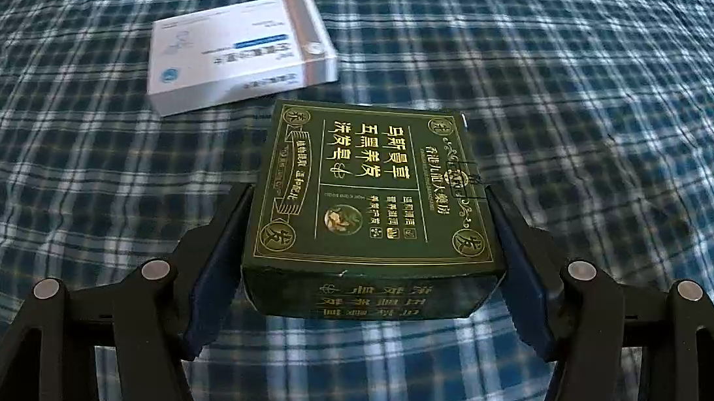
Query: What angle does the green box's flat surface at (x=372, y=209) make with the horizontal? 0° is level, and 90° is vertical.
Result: 9 degrees
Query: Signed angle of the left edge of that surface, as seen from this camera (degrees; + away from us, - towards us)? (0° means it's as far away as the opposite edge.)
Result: -7
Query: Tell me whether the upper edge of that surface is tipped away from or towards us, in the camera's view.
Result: away from us
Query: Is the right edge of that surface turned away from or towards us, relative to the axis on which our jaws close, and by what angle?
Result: 4 degrees away from us
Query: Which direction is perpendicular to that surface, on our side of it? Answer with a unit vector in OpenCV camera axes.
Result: [0.07, -0.58, -0.81]
